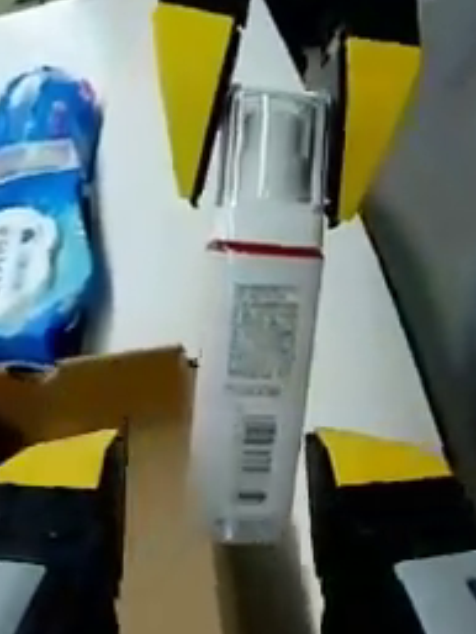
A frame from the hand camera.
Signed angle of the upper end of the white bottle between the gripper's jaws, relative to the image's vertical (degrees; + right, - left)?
6
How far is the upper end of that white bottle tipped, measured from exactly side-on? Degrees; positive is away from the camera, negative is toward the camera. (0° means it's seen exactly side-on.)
-8
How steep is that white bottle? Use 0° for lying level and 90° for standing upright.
37°.
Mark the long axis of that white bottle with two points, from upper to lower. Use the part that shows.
(279, 91) and (234, 542)
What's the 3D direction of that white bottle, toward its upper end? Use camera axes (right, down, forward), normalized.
(0.10, -0.99, -0.11)
